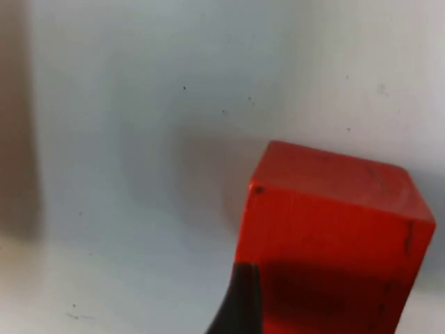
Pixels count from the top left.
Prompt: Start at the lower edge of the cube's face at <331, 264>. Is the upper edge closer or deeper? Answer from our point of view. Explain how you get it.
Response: Normal (right, down, forward): (-0.22, 0.22, -0.95)
Result: Closer

